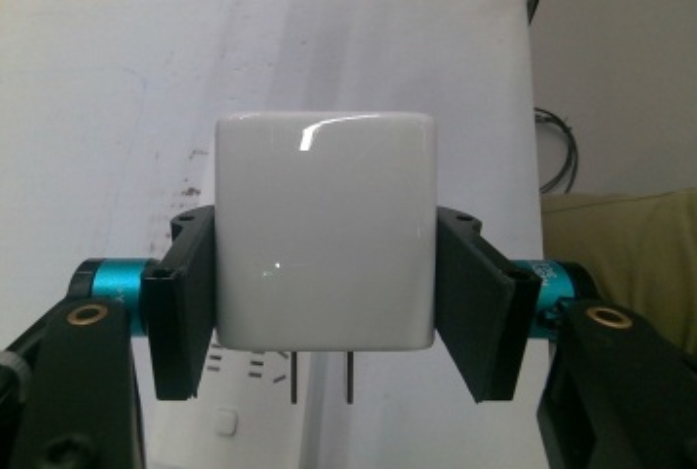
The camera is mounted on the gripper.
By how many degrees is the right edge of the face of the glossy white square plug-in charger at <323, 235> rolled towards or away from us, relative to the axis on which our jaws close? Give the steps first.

Normal (right, down, forward): x=0.13, y=0.03, z=-0.99
Line between the fingertips: x=0.99, y=0.00, z=0.15
Result: 1° towards us

